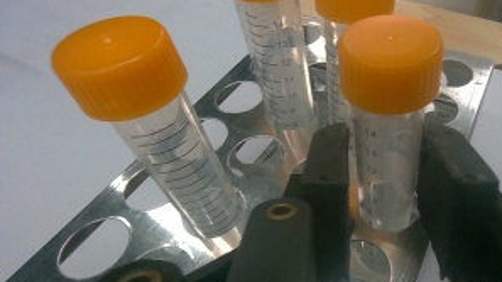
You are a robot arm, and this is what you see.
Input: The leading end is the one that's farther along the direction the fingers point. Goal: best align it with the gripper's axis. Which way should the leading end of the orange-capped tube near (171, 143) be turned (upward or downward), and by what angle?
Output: turn it up by 57 degrees
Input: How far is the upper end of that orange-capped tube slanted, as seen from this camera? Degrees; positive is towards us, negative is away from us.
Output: 45
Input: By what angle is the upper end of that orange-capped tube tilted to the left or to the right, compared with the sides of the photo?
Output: left by 34 degrees
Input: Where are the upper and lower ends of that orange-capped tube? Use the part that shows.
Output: (91, 24) and (238, 243)
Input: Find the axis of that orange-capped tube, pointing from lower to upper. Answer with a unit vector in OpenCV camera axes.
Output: (-0.26, -0.66, -0.70)
